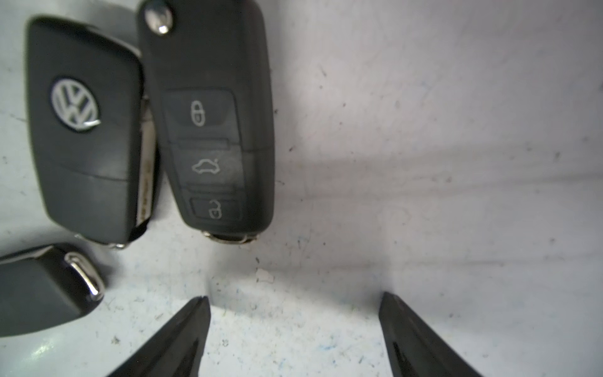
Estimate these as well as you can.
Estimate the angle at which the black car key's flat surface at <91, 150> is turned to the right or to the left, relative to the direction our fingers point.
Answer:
3° to the left.
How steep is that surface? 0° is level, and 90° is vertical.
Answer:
1°.
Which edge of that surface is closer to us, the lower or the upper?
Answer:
The upper edge.
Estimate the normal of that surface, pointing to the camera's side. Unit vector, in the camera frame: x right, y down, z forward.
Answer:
[-0.04, 0.33, -0.94]
